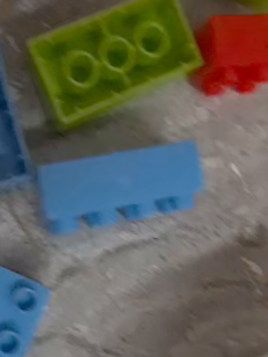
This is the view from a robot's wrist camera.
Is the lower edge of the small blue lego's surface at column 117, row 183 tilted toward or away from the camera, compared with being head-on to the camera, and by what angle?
toward by 6°

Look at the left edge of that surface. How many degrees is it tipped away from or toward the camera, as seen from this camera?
toward by 13°

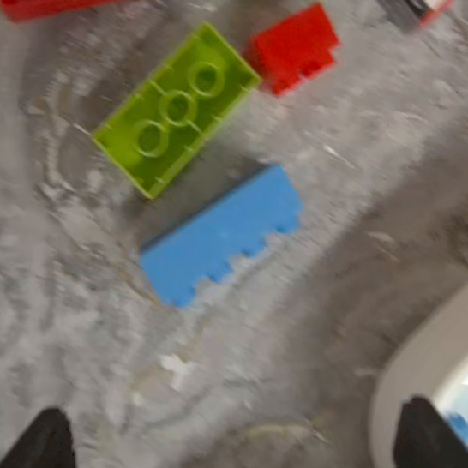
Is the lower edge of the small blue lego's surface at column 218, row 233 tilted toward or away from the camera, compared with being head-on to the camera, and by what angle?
away by 7°

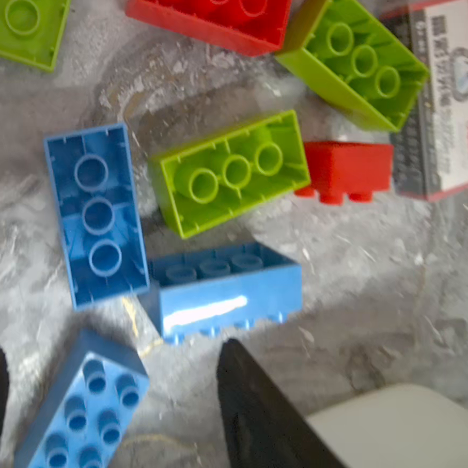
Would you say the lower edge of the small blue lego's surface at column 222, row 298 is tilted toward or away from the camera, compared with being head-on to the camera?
away

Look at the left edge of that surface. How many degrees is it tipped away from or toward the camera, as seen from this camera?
toward by 31°

